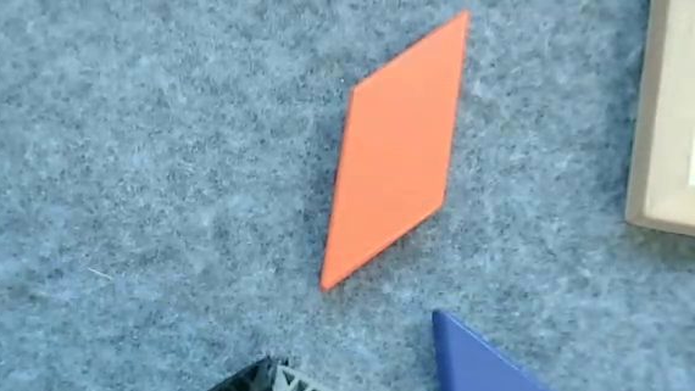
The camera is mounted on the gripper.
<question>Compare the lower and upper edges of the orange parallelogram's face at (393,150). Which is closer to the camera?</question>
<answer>the lower edge</answer>
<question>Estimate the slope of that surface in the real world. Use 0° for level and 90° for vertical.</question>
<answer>0°</answer>
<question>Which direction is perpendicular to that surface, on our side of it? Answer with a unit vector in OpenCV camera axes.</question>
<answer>(0.05, -0.25, -0.97)</answer>
